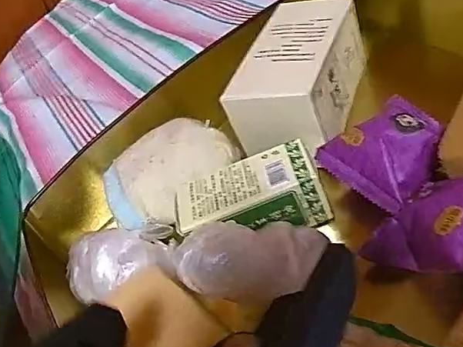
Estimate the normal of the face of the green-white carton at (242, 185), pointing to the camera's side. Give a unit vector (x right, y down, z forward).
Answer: [-0.38, -0.67, -0.63]
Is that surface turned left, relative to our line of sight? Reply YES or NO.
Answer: YES
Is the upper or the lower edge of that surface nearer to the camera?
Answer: Lower.
